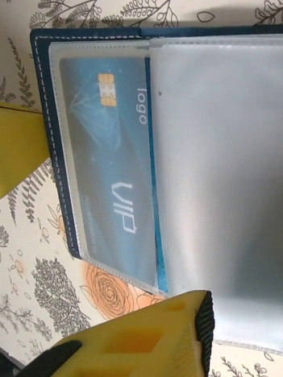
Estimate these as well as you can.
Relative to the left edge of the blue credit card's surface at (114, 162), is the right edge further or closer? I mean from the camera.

Closer

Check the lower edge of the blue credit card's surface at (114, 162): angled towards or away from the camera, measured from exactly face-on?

Away from the camera

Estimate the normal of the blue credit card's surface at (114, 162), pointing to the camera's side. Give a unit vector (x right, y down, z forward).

(-0.76, 0.27, -0.60)

